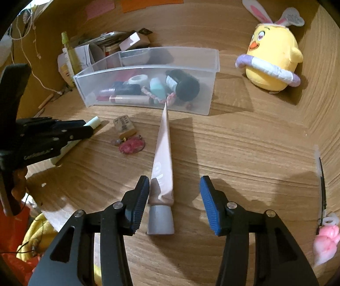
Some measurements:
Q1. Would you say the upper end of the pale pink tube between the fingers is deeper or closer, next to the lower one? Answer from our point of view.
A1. deeper

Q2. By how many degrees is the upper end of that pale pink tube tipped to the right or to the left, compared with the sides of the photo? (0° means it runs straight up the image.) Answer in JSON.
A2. {"direction": "right", "degrees": 3}

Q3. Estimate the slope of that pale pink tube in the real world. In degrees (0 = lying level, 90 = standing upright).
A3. 3 degrees

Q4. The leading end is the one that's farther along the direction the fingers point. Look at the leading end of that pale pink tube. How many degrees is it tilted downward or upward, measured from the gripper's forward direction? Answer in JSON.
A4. {"direction": "up", "degrees": 38}

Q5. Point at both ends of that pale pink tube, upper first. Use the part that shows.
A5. (x=165, y=103) and (x=159, y=235)

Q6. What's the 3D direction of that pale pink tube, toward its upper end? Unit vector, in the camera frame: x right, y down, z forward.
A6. (0.01, -0.79, 0.62)

